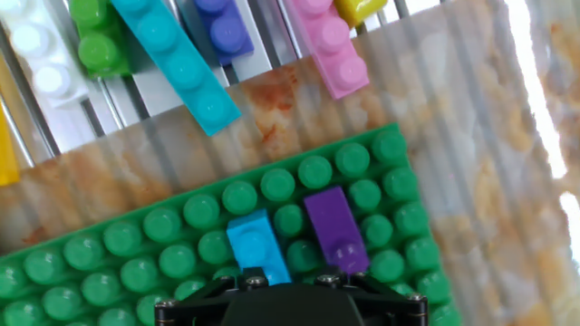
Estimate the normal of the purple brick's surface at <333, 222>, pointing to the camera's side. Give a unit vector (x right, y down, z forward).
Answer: (-0.12, -0.28, -0.95)
